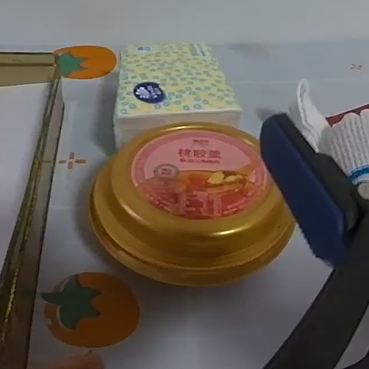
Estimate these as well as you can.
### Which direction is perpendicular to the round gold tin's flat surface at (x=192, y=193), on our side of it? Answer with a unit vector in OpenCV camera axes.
(0.08, -0.71, -0.70)

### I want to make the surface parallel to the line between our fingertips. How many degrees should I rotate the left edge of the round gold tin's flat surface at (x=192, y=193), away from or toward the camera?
Turn it 2 degrees toward the camera

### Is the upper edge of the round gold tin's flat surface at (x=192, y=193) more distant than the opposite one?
Yes

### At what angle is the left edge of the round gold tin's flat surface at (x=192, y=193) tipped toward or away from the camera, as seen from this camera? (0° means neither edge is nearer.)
8 degrees toward the camera

